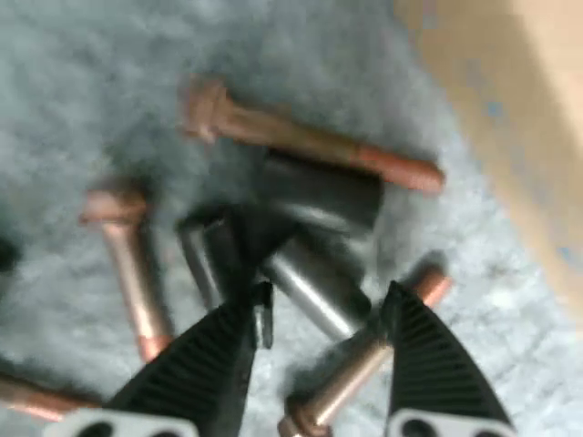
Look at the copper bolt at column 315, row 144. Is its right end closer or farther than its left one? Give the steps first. Ends: right column 444, row 182; left column 185, row 105
Axis, left to right (right, down, forward): x=0.96, y=0.25, z=0.16
Result: Farther.
